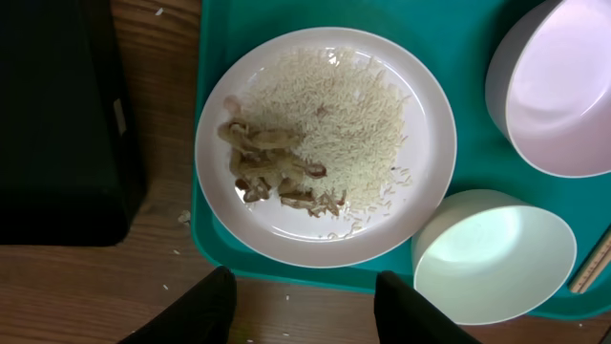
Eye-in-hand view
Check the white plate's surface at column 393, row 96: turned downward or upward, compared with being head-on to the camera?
Downward
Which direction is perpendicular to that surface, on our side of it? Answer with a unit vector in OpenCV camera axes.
(0.02, 0.45, -0.89)
